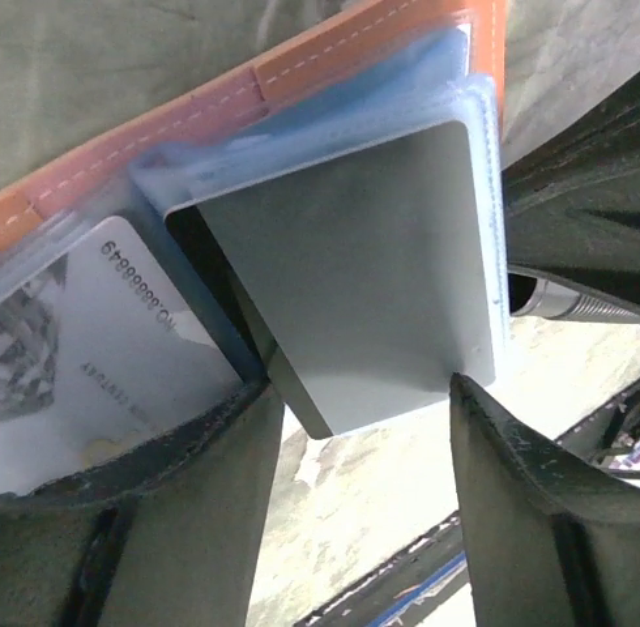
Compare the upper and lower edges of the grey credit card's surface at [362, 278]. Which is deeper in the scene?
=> Lower.
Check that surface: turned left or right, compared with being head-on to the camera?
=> Right.
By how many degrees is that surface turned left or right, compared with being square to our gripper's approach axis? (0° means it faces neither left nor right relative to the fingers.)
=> 11° right.
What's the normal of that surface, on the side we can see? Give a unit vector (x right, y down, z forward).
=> [0.09, 0.67, -0.74]
